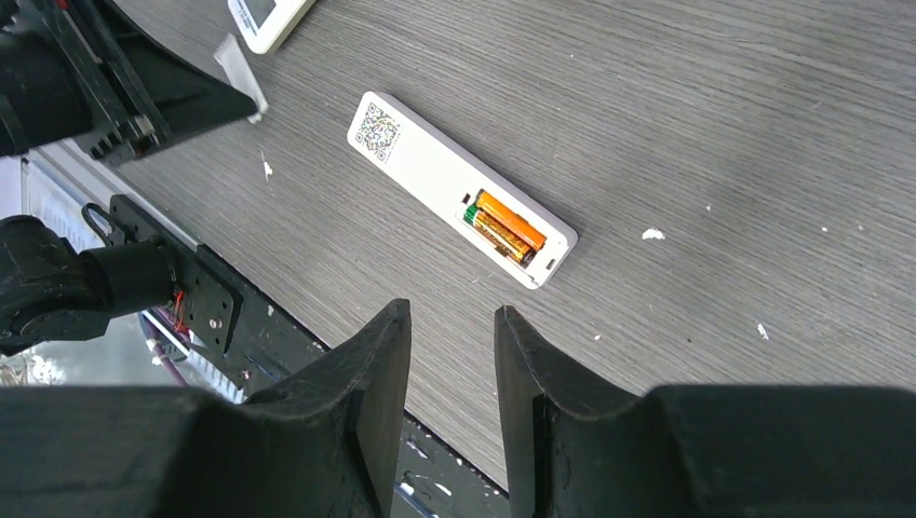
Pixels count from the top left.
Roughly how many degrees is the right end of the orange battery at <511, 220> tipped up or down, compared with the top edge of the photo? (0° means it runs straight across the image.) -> 37° down
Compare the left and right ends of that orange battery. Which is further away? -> Left
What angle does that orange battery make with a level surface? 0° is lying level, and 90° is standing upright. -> 0°
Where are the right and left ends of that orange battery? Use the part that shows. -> <544, 245> and <477, 196>
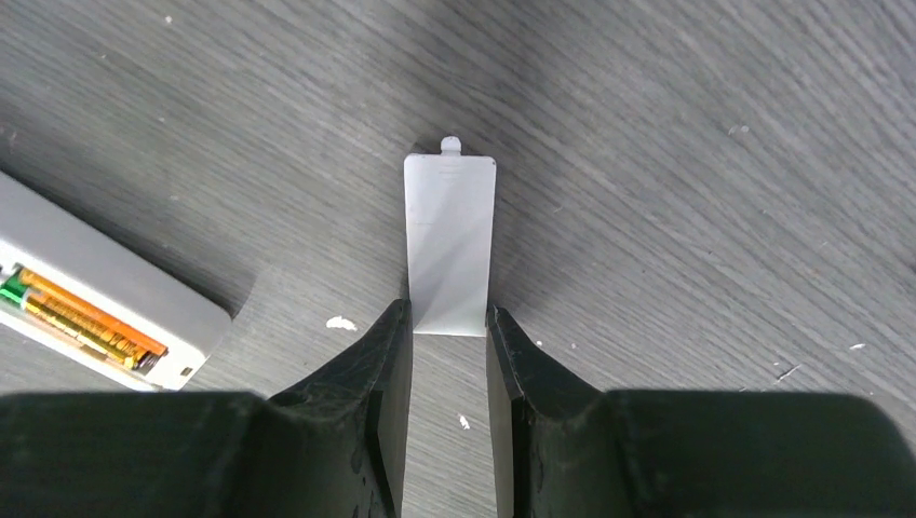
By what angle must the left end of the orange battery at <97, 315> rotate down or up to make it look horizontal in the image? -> Turn it 29° down
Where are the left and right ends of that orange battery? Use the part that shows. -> <18, 271> and <164, 353>
